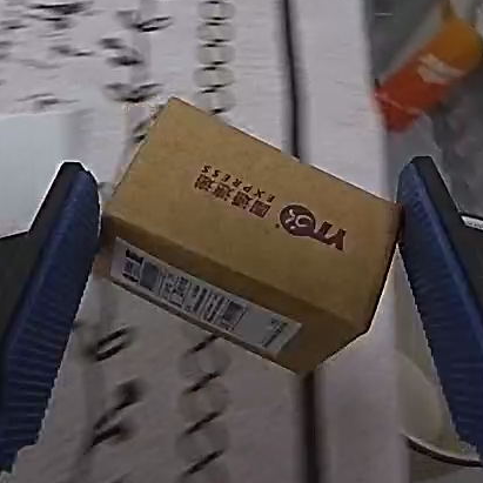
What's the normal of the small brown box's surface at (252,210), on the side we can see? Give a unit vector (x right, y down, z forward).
[0.16, -0.31, -0.94]
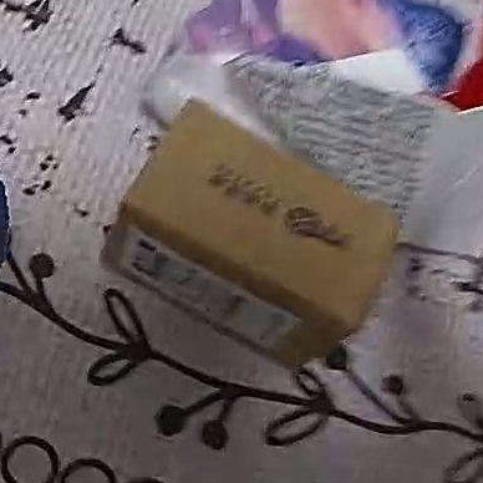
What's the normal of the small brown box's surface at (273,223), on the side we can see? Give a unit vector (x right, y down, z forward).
[0.22, -0.38, -0.90]
